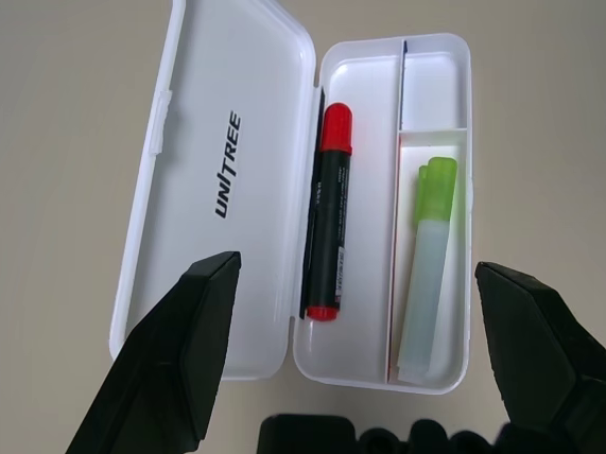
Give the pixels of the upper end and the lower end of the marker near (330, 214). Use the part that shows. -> (340, 103) and (321, 321)
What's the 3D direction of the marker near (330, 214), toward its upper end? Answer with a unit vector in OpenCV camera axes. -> x=0.10, y=-0.95, z=0.30
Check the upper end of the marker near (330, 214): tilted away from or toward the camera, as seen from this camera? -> away from the camera
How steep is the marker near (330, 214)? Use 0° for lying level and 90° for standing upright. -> 1°
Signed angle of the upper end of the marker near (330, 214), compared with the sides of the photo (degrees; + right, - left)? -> 5
